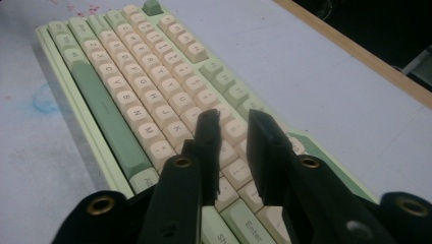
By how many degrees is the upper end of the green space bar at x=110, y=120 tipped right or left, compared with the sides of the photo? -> 30 degrees left
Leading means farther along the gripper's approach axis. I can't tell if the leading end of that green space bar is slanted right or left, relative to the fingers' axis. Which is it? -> left
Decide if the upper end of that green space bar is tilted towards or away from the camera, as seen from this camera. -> away
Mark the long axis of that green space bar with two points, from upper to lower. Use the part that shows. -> x=76, y=62 and x=140, y=173
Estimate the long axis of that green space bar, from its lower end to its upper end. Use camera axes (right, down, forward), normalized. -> x=-0.60, y=-0.70, z=0.40
